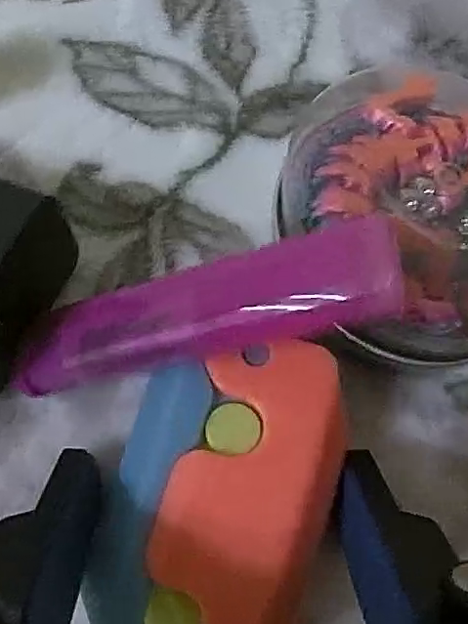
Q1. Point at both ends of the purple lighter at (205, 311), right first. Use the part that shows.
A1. (401, 261) and (10, 362)

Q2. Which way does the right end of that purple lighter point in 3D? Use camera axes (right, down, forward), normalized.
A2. [0.92, -0.23, -0.31]

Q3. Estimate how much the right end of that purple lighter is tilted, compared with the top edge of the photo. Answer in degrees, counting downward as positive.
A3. -14

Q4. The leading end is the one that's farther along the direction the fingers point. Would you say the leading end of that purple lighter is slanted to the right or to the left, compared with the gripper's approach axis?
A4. To the left

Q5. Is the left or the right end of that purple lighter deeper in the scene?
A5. The left end

